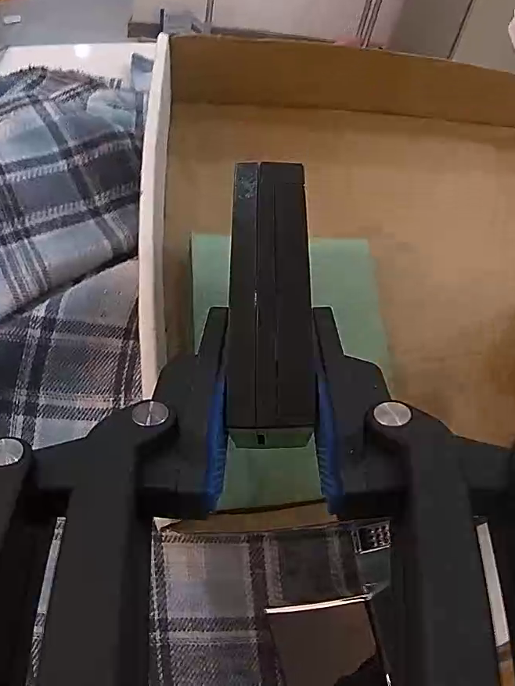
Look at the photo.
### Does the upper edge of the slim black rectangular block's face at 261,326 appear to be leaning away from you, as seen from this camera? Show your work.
Normal (right, down, forward): x=0.02, y=-0.35, z=-0.94
Result: Yes.

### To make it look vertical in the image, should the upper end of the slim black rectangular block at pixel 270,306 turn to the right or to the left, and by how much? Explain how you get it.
Ends: upper 273,162; lower 267,449
Result: Turn it 1° to the left.

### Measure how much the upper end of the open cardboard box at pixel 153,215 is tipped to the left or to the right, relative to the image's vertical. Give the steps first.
Ends: upper 164,33; lower 153,397
Result: 2° to the right.

